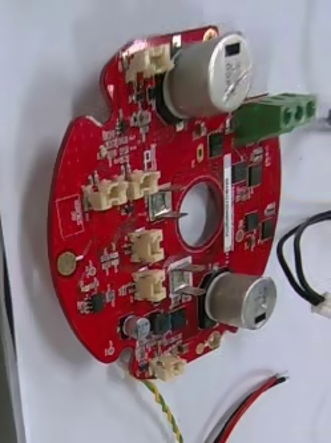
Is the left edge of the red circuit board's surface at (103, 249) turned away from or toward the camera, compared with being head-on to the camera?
toward the camera
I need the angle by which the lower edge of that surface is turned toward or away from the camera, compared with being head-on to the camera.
away from the camera by 5 degrees
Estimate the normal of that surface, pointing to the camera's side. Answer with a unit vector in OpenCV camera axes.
x=0.65, y=0.05, z=-0.76
